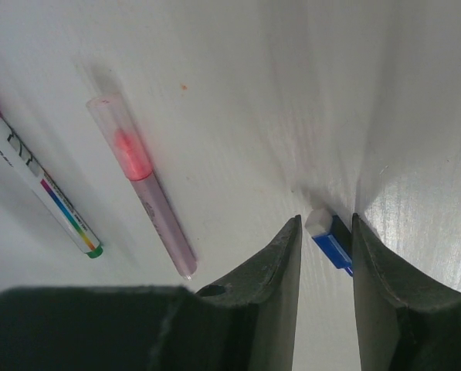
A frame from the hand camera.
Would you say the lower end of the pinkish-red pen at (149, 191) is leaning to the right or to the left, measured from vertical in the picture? Right
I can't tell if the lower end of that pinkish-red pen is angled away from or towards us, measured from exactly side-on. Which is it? Away
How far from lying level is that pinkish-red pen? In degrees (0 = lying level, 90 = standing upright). 1 degree
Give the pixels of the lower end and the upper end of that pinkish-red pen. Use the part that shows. (194, 276) and (100, 96)
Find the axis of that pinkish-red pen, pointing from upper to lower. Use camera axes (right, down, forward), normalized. (0.23, 0.77, 0.60)
